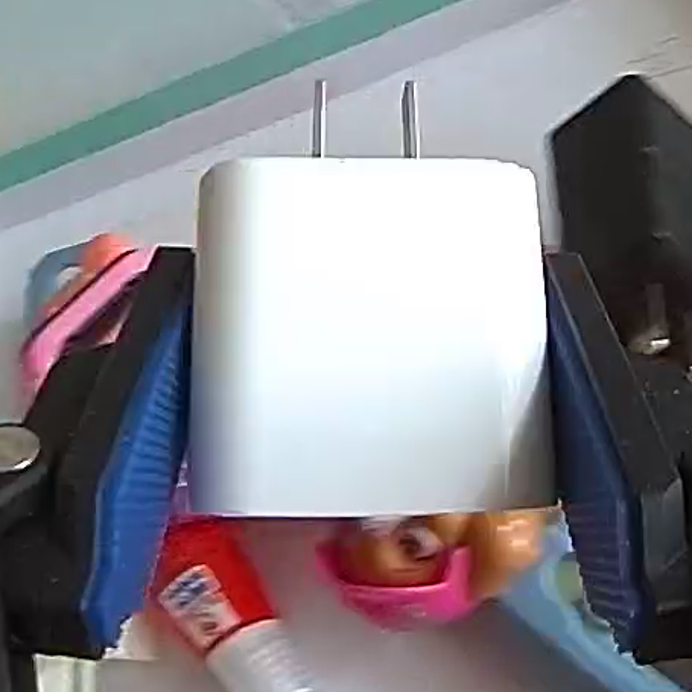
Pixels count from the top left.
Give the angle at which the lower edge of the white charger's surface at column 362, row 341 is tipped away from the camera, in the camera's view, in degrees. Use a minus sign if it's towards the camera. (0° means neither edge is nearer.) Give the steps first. Normal (right, down, forward): (-0.01, -0.11, -0.99)
Result: -7
